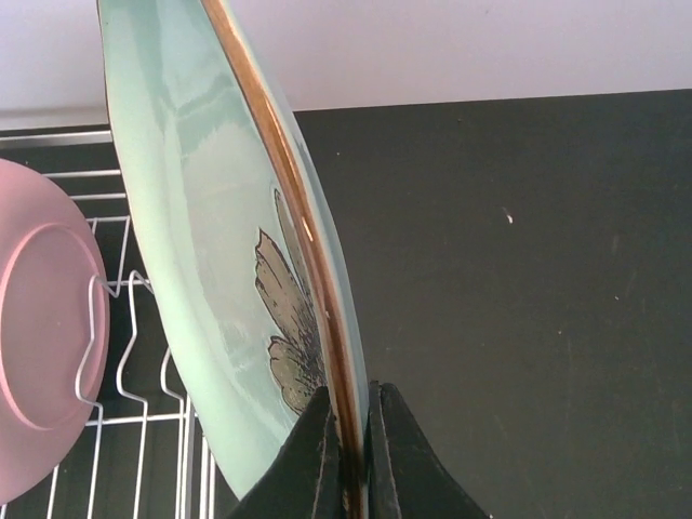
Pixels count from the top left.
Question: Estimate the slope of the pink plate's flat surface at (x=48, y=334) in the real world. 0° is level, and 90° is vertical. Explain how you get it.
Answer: Normal (right, down, forward): (0.99, -0.04, 0.14)
Up: (0.02, -0.36, -0.93)
Result: 85°

